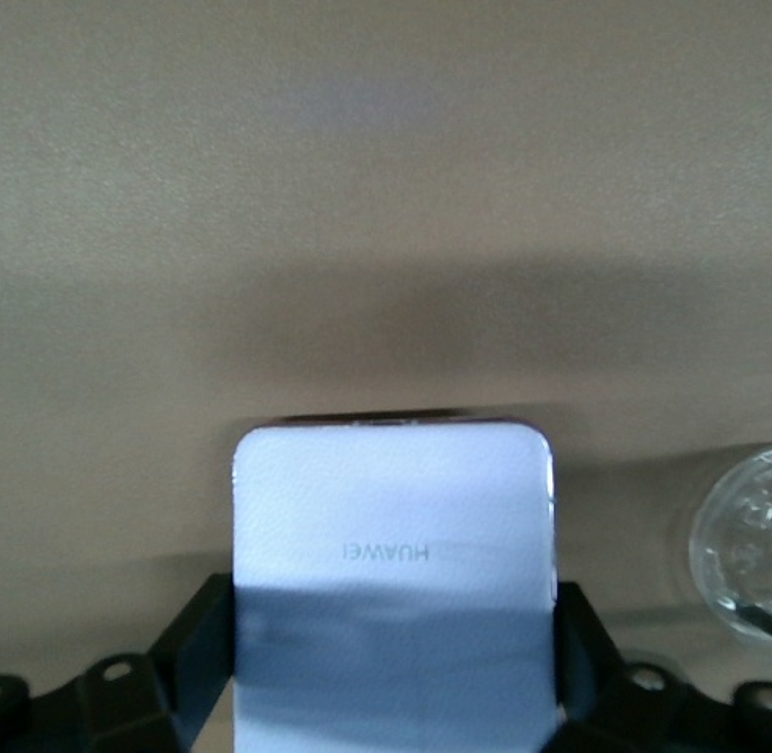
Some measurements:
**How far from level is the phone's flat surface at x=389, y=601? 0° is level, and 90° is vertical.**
20 degrees

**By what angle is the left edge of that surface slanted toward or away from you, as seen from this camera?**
7 degrees away

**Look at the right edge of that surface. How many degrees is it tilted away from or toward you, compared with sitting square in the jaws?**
2 degrees toward

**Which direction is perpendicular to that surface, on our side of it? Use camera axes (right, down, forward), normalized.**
[-0.12, -0.12, -0.99]

